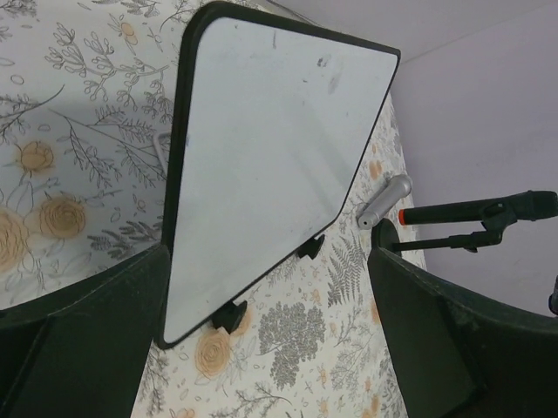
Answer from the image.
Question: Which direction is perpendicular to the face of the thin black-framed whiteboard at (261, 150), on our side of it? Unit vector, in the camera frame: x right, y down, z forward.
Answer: x=0.81, y=0.45, z=-0.38

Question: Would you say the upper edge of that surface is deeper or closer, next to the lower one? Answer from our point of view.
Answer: Closer.

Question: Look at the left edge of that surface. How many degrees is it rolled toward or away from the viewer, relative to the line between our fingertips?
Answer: 54 deg toward.

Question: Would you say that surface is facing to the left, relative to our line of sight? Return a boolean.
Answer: False

